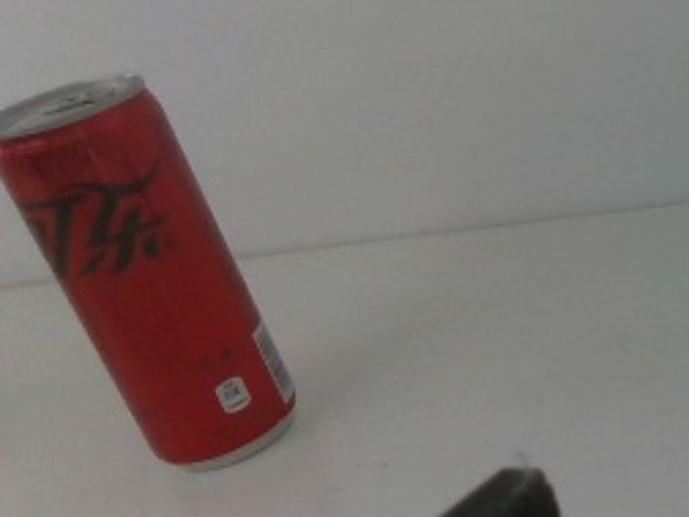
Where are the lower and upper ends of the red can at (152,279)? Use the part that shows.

(241,458) and (59,90)

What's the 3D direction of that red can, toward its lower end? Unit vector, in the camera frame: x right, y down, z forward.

x=0.35, y=0.88, z=0.31

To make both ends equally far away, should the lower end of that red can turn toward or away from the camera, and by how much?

turn it 16 degrees toward the camera

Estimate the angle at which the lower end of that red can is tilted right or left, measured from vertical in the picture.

26 degrees right

